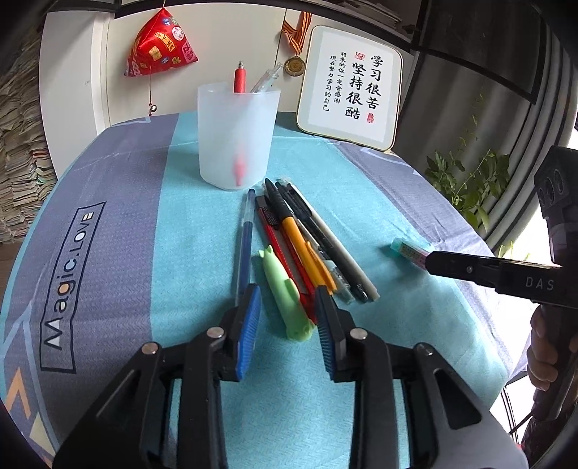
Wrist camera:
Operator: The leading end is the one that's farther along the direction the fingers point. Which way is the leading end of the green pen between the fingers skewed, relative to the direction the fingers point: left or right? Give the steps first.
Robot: Ends: upper 265,247; lower 305,341
Axis, lower to upper (right, down, forward): [-0.37, -0.72, 0.59]
Fingers: [-0.01, -0.26, 0.97]
Result: left
